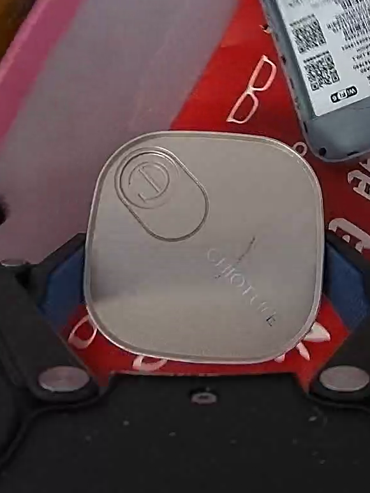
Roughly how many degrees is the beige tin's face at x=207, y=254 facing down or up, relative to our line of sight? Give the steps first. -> Normal (right, down, forward): [-0.08, -0.17, -0.98]
Result: 9° up.
